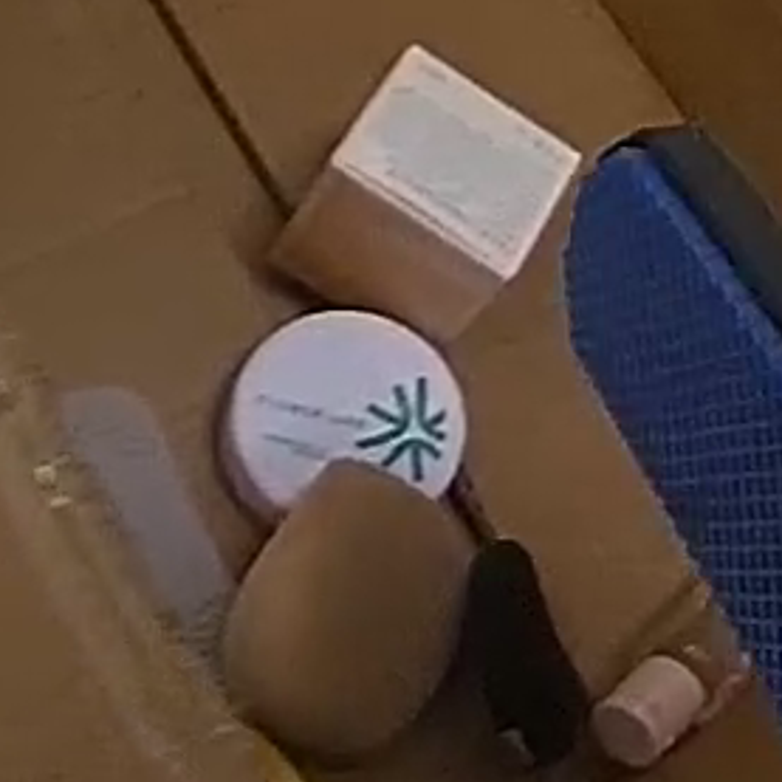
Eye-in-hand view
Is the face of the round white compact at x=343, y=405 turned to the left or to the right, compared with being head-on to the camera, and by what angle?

18° right

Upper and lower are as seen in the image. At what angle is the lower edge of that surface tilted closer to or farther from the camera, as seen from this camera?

22° closer

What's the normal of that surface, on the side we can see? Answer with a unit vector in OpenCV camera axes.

(0.31, -0.36, -0.88)

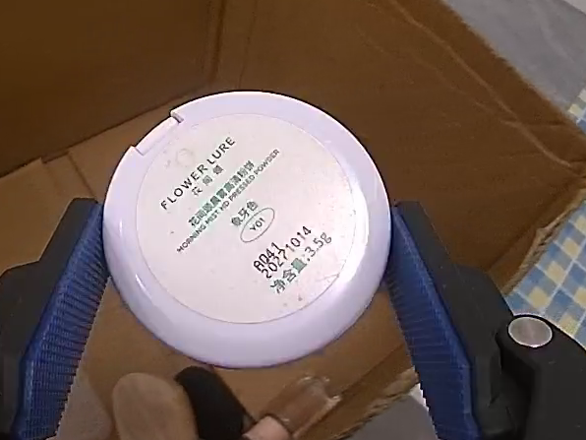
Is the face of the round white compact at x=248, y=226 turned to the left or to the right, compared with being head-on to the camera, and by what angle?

0°

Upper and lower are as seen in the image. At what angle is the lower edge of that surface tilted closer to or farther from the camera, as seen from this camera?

12° closer

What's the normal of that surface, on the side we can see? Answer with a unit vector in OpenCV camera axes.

(0.07, -0.23, -0.97)

